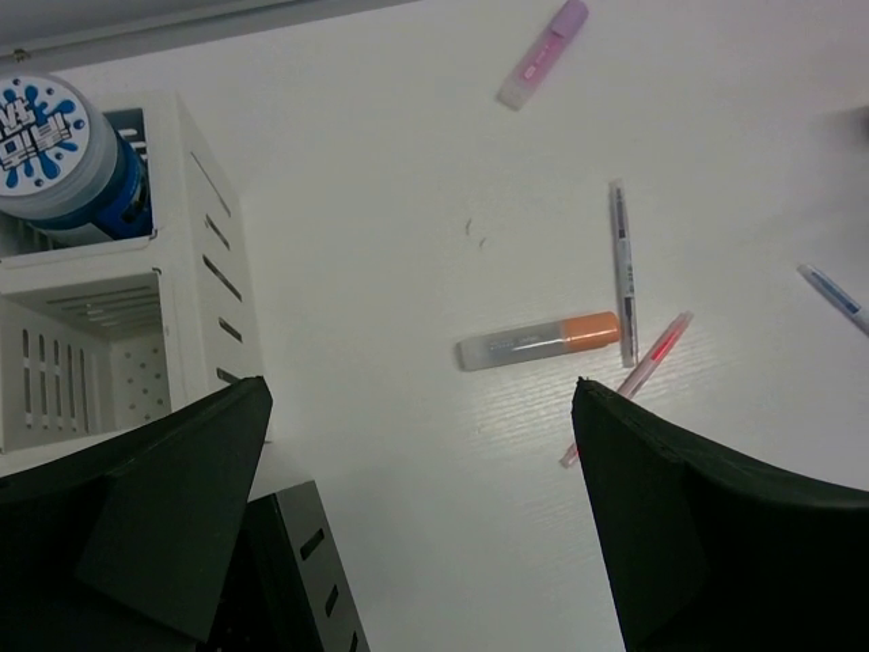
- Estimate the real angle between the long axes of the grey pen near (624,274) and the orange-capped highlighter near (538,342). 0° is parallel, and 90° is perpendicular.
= 80°.
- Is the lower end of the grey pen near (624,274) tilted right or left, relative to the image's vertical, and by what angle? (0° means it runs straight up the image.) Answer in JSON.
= {"direction": "right", "degrees": 5}
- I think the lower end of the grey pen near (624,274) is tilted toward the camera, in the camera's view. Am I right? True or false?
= True.
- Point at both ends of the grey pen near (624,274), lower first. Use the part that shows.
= (632,367) and (616,180)
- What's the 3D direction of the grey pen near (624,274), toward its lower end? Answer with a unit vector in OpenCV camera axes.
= [0.00, 0.98, -0.22]
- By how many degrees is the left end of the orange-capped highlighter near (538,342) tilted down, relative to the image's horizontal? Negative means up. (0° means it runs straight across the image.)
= 11
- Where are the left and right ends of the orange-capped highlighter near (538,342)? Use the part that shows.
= (460,356) and (619,326)
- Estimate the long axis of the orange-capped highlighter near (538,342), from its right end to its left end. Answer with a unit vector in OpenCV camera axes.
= [-0.98, 0.18, -0.02]
